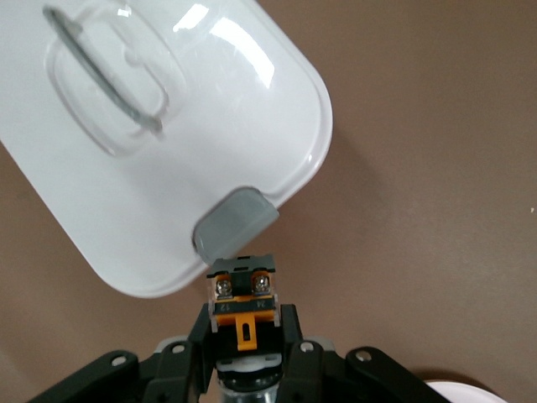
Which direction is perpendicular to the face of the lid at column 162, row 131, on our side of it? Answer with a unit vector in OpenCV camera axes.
[-0.22, -0.01, -0.97]
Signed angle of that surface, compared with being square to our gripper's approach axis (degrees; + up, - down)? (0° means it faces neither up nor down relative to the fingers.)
7
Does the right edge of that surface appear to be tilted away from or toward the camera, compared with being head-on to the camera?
toward
